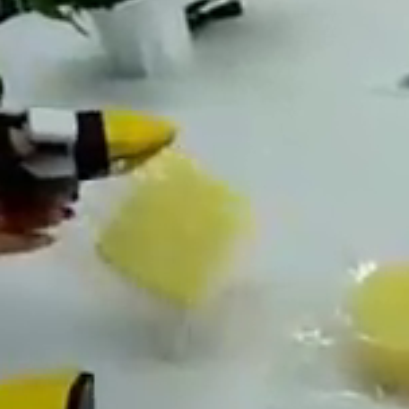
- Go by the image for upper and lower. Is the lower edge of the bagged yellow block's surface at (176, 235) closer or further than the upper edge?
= closer
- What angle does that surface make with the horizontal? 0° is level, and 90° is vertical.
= 47 deg
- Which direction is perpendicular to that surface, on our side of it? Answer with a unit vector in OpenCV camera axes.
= x=0.00, y=-0.21, z=-0.98
